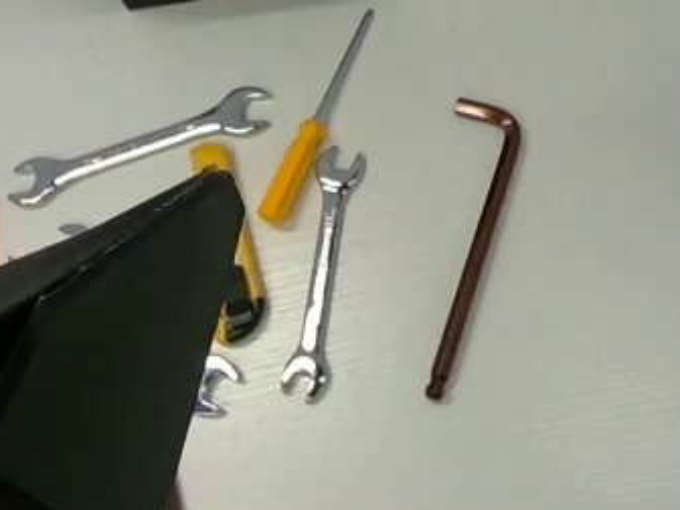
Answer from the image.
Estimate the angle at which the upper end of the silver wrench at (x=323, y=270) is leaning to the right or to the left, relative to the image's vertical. To the right by 9 deg
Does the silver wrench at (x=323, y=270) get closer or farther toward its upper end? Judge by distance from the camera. Farther
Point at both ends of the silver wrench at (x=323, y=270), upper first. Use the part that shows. (x=343, y=147) and (x=302, y=401)
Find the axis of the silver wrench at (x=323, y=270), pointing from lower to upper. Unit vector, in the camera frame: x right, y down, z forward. [0.13, -0.95, 0.27]
